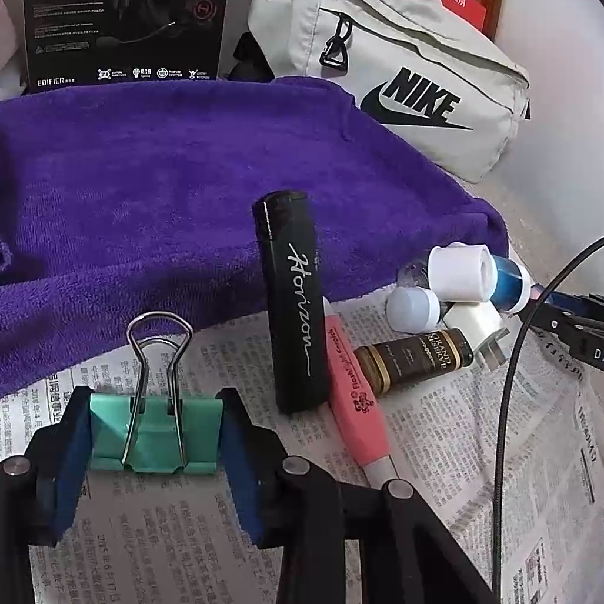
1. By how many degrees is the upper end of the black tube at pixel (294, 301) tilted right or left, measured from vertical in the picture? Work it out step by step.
Ends: upper (277, 191); lower (303, 413)
Result: Left by 7°
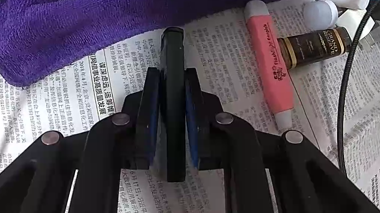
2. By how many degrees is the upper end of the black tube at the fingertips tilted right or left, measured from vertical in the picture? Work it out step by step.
Ends: upper (171, 27); lower (177, 182)
Result: Left by 2°
